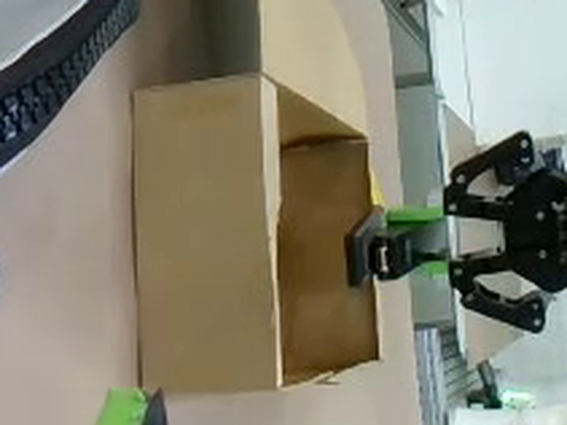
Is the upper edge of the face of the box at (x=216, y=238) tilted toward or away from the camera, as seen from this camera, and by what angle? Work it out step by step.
Normal (right, down, forward): x=-0.33, y=-0.08, z=-0.94
Result: away by 4°
